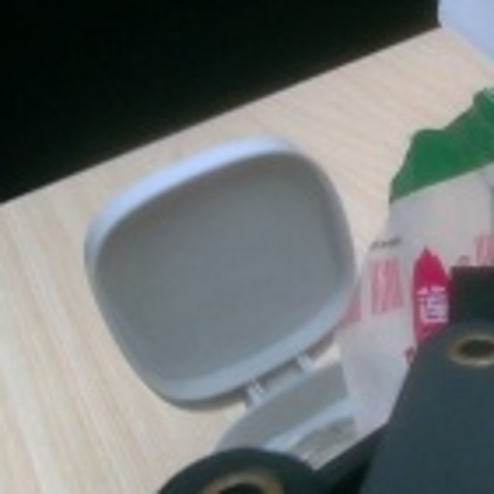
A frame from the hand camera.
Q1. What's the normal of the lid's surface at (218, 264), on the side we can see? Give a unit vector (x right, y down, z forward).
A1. (0.43, 0.45, -0.79)

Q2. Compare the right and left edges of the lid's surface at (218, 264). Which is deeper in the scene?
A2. right

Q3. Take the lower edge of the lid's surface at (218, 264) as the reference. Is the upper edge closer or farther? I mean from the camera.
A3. closer

